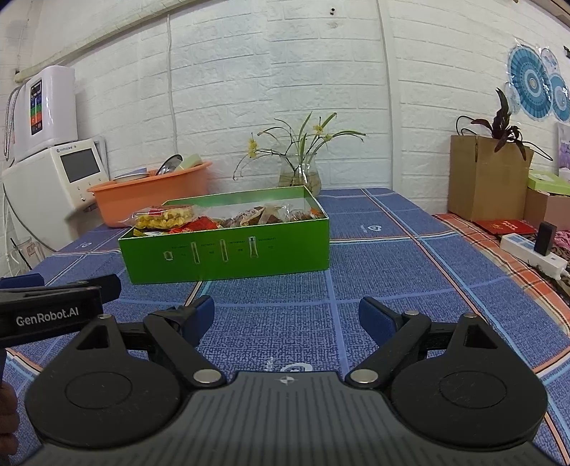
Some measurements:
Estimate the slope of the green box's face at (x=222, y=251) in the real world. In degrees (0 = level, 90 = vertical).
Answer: 88 degrees
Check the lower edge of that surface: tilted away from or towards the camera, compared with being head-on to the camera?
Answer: Away from the camera
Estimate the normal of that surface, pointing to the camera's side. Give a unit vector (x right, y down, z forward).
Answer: [0.07, 0.38, -0.92]
